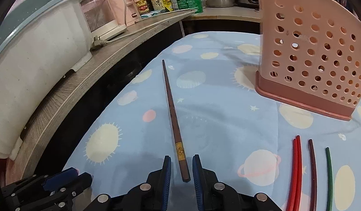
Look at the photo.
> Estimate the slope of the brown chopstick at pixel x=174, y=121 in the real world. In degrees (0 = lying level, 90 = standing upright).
0 degrees
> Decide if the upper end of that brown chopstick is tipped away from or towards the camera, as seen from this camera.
away
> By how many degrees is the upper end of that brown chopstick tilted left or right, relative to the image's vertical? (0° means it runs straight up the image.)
11 degrees left
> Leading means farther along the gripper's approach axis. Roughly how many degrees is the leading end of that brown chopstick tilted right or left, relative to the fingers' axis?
12 degrees left
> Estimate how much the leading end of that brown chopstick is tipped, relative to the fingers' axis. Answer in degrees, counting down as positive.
-36
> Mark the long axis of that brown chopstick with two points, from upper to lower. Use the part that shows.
x=163, y=59 and x=186, y=182
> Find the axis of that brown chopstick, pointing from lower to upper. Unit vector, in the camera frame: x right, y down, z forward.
[-0.17, -0.67, 0.72]
